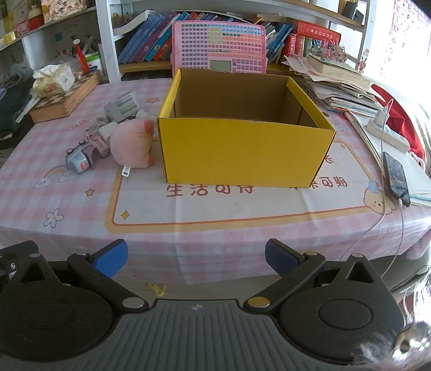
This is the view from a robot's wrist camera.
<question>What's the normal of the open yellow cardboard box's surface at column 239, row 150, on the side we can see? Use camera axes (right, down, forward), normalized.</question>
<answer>x=0.02, y=0.76, z=-0.65</answer>
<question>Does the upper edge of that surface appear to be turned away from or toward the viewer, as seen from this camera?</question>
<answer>toward</answer>
